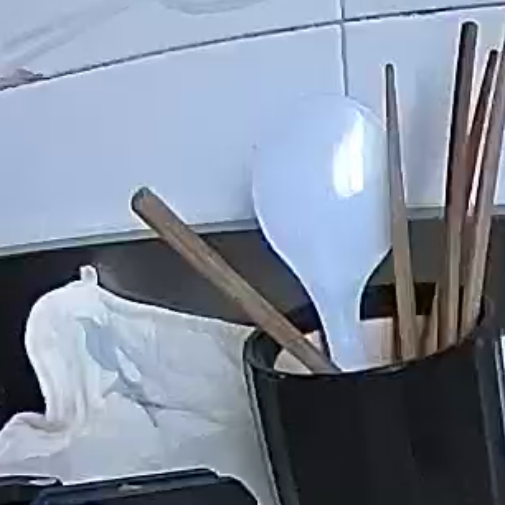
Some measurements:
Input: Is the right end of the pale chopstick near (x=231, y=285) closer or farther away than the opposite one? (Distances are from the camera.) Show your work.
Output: Ends: right (x=331, y=375); left (x=135, y=194)
Axis, left to right (right, down, forward): [0.52, 0.49, 0.70]
Result: farther away
